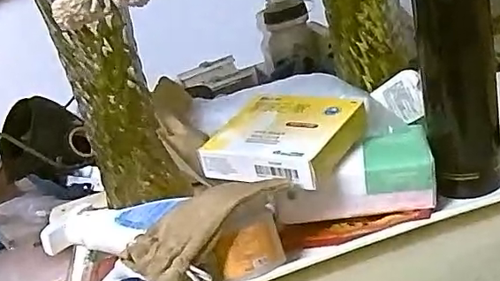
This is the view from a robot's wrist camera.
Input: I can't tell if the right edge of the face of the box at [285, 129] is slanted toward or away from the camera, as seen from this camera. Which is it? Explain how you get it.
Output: Normal (right, down, forward): x=-0.24, y=-0.84, z=-0.48
Result: toward the camera
